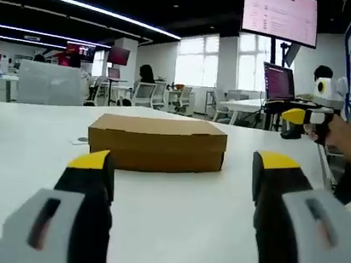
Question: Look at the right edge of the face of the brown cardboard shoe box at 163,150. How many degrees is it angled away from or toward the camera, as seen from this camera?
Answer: Away from the camera by 5°

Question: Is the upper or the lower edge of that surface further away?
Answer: The lower edge

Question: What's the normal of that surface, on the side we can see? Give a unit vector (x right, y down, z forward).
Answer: [0.14, 0.33, -0.94]

